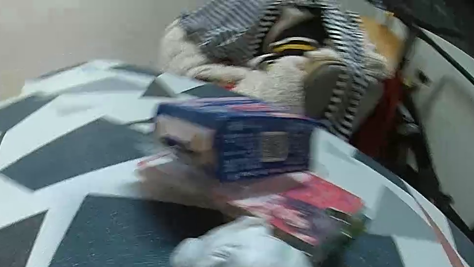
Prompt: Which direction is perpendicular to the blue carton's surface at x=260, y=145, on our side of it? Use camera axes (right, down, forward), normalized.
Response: x=0.59, y=0.18, z=-0.79

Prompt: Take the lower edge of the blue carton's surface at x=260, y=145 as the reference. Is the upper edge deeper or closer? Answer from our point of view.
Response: Closer.

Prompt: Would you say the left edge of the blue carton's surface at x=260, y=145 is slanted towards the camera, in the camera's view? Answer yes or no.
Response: Yes.

